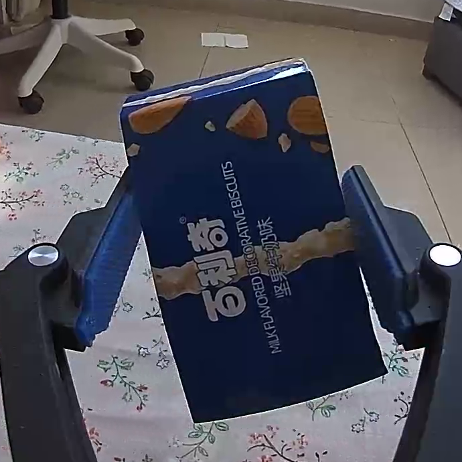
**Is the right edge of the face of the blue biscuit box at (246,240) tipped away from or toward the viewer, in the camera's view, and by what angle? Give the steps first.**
Normal (right, down, forward): [-0.06, 0.11, -0.99]
Result: 2° toward

